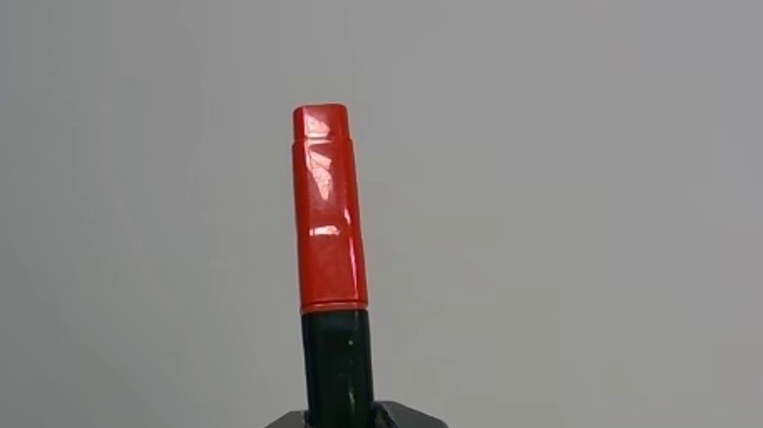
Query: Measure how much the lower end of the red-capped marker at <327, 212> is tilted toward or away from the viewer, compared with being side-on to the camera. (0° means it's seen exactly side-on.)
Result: Toward the viewer by 29°.
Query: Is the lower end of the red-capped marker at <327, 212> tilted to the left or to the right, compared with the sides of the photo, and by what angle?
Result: To the right by 3°.
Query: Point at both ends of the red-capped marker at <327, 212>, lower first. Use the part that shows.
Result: <332, 313> and <321, 104>
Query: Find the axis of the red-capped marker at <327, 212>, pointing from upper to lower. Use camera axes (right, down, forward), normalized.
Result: x=0.08, y=0.88, z=-0.47
